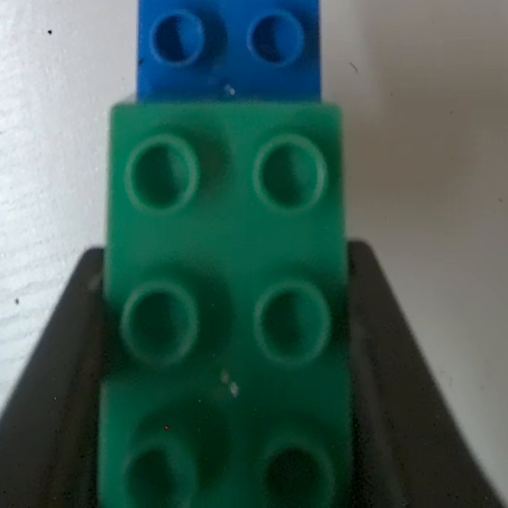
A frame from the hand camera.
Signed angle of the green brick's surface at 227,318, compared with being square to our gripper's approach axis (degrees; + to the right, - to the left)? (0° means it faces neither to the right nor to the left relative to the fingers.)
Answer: -2
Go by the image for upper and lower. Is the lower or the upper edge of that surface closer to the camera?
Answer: upper
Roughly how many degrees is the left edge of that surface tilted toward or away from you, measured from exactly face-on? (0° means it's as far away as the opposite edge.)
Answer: 0°
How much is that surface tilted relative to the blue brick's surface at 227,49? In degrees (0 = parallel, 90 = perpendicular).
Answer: 4°
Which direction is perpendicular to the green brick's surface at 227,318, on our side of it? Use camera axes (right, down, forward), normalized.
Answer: (0.04, 0.25, -0.97)
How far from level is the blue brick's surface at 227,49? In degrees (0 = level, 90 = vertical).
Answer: 3°
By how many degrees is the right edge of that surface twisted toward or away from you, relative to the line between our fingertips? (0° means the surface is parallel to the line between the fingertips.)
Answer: toward by 1°
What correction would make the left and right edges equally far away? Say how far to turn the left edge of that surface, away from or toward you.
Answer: turn it away from me by 1°
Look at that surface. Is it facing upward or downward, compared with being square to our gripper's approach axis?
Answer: up
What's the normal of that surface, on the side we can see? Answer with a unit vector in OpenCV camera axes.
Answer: (0.05, 0.32, -0.95)
